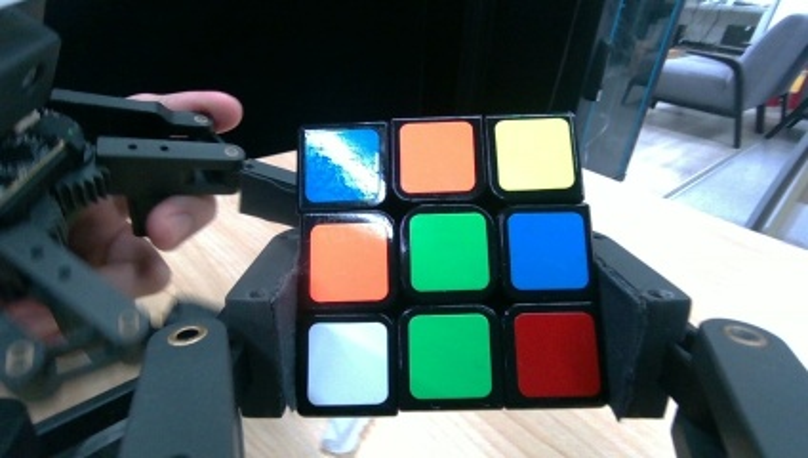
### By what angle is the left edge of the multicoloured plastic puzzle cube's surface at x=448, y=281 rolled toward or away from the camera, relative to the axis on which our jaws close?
2° away

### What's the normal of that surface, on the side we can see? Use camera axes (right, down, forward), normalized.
[-0.02, -0.15, -0.99]

